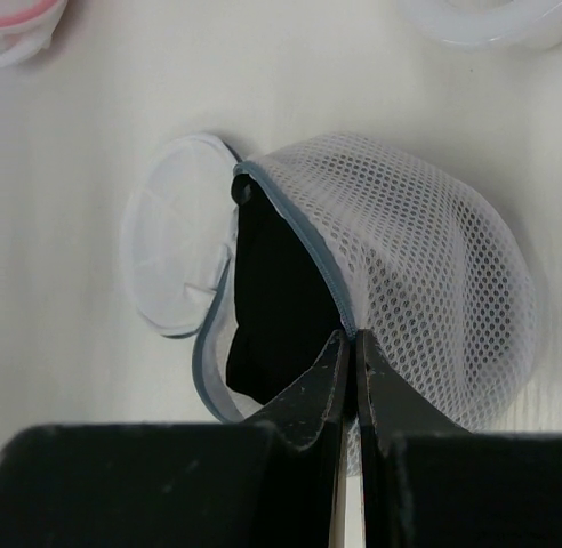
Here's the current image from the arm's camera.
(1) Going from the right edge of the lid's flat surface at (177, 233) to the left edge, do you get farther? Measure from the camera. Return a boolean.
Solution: True
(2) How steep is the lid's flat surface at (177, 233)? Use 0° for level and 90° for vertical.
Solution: 1 degree.
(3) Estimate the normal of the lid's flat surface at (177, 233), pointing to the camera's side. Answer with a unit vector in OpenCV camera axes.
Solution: (-0.64, -0.02, -0.77)
